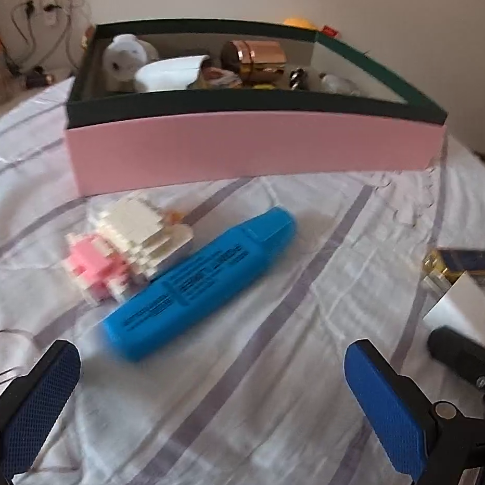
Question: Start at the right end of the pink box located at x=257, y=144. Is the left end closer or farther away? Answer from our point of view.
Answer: Closer

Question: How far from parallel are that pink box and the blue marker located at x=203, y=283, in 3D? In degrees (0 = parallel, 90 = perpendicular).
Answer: 29°

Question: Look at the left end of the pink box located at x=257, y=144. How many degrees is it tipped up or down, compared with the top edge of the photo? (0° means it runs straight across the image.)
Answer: 2° down

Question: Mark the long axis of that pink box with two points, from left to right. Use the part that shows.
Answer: x=68, y=164 and x=445, y=149

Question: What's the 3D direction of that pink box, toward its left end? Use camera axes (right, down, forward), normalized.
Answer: x=-0.94, y=0.14, z=-0.30

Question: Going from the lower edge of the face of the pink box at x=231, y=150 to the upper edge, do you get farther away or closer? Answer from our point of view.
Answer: Closer

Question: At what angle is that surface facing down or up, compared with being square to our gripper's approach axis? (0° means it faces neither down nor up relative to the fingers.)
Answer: 34° down

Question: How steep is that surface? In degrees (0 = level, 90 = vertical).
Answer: 88°

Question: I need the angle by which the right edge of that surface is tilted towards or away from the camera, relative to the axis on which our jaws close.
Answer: 13° away

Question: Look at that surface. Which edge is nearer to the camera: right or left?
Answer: Left

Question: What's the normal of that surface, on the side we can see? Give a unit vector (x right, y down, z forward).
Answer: x=0.30, y=0.72, z=-0.62

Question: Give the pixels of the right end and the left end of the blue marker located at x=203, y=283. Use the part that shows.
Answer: x=292, y=216 and x=114, y=348

